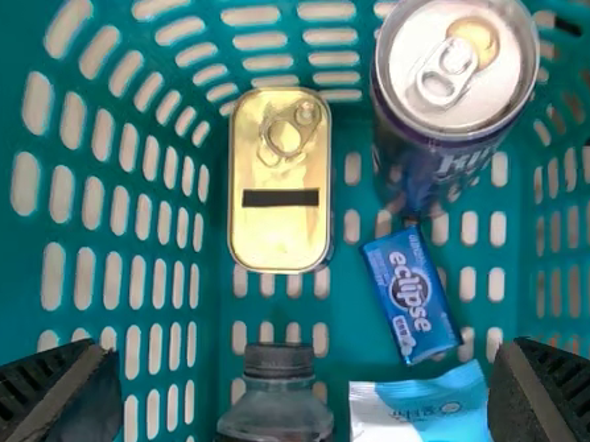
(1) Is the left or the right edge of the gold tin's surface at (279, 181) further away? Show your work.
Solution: Normal (right, down, forward): (-0.14, -0.14, -0.98)
Result: left
